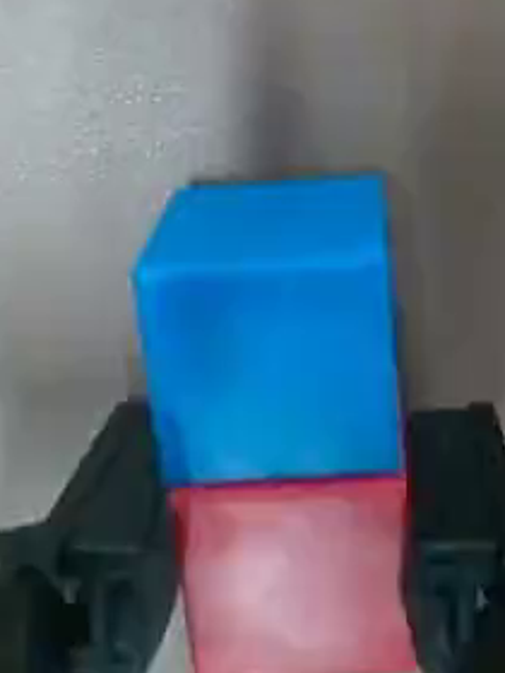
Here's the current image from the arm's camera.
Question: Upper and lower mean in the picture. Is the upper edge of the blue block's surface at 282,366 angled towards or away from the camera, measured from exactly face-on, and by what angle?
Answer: 20° towards the camera

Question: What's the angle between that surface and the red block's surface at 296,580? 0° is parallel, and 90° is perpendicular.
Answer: 1°

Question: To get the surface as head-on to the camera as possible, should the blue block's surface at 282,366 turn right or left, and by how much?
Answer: turn it 4° right

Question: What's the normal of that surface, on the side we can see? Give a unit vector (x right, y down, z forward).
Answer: [-0.10, 0.31, -0.95]

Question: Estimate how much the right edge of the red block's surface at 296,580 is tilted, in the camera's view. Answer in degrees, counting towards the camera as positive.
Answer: 4

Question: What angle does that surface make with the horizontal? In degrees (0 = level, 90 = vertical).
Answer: 3°

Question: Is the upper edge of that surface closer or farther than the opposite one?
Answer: closer

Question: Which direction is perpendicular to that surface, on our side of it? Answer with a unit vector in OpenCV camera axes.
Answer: [-0.11, 0.32, -0.94]

